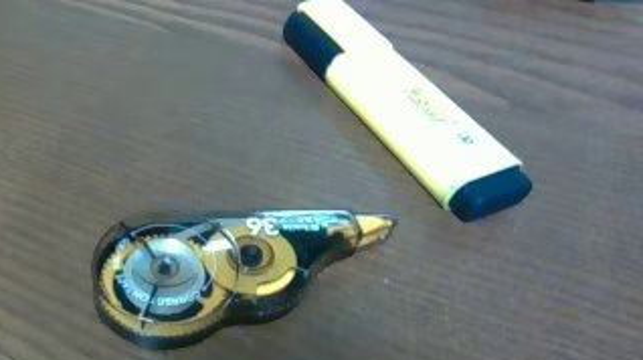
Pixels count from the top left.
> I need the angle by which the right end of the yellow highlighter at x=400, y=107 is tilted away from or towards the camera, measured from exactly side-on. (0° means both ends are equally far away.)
towards the camera by 31°
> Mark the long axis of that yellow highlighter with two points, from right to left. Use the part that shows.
x=507, y=209 and x=297, y=9
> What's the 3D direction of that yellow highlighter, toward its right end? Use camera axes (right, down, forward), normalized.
x=0.55, y=0.67, z=-0.50
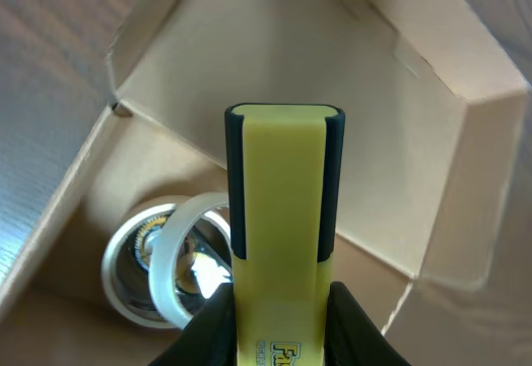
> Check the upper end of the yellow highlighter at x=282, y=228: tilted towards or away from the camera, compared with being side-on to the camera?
towards the camera
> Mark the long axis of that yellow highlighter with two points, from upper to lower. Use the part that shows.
x=280, y=104 and x=285, y=365
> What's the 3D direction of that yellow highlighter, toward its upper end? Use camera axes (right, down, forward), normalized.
x=-0.03, y=-0.95, z=-0.32
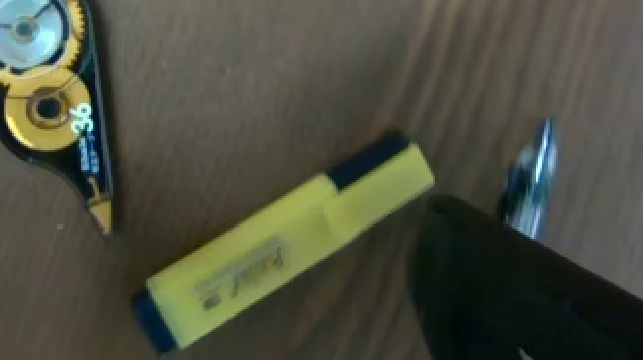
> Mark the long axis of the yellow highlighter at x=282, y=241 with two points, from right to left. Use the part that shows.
x=419, y=150 and x=146, y=331
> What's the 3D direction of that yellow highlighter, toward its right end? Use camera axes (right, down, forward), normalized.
x=0.81, y=-0.56, z=0.19
